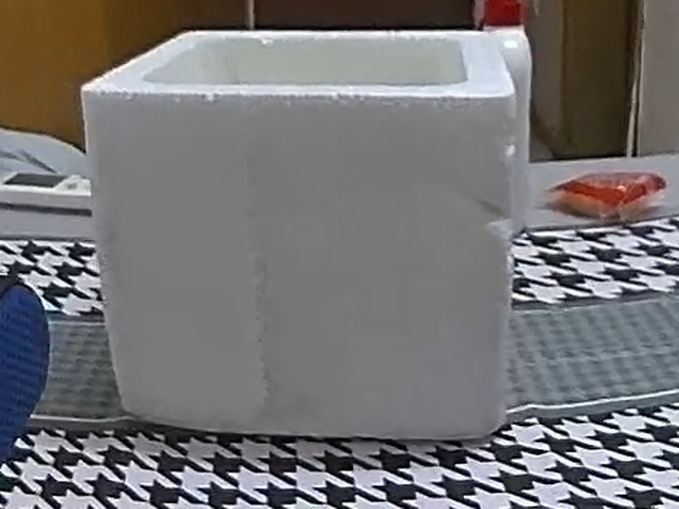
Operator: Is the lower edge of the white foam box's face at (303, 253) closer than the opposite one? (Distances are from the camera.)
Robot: no
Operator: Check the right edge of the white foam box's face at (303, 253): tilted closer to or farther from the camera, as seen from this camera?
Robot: closer to the camera
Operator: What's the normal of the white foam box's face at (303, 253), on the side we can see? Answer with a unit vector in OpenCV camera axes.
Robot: (-0.09, 0.38, -0.92)
